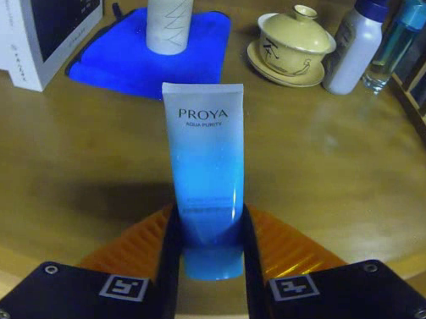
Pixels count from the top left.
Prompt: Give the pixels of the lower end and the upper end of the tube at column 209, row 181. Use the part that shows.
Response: column 217, row 279 and column 203, row 81

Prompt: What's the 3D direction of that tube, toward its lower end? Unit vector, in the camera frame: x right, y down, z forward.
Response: [0.05, 0.95, 0.32]

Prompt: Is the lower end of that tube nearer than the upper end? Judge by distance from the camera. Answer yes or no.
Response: No

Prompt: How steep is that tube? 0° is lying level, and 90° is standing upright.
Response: 47 degrees

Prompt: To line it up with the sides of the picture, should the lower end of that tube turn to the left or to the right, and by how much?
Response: Turn it to the left by 4 degrees

